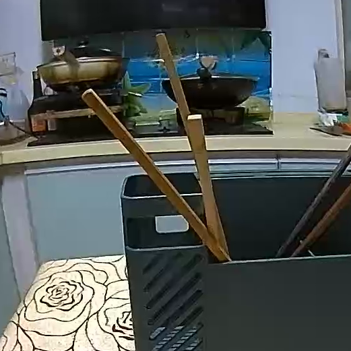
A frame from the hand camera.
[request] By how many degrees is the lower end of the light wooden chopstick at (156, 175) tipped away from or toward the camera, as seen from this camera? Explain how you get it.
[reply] Ends: lower (226, 262); upper (85, 91)
Axis, upper to lower (right, down, forward): x=0.55, y=0.70, z=0.46
Result: 28° away
